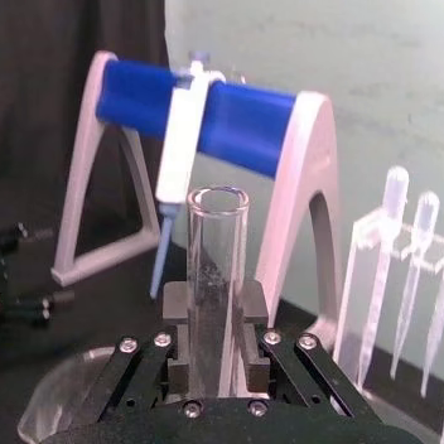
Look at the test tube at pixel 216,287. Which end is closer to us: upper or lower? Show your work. Ends: upper 221,187; lower 211,398
Axis, lower to upper (right, down, forward): x=0.05, y=-0.92, z=-0.38
Result: The upper end
